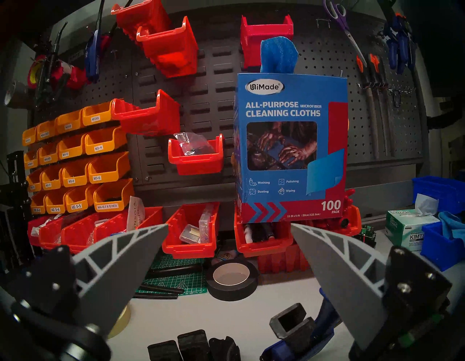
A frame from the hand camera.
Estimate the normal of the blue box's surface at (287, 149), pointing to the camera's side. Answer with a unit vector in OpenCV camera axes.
(0.02, 0.19, -0.98)
